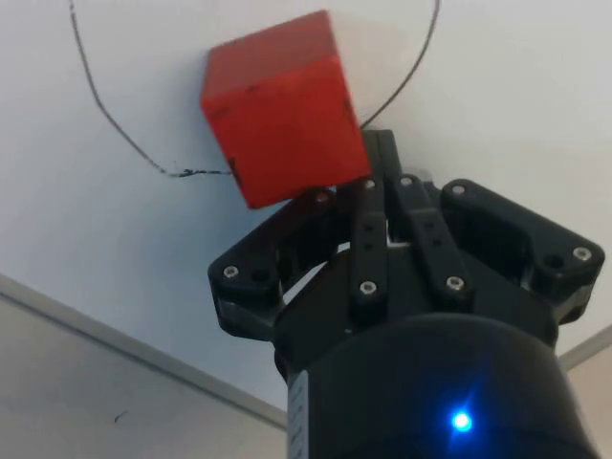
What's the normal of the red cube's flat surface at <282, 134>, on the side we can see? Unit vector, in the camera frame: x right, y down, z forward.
x=-0.04, y=0.55, z=-0.84
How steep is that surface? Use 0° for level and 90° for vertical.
8 degrees
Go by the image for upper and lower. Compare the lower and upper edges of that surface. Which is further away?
the lower edge
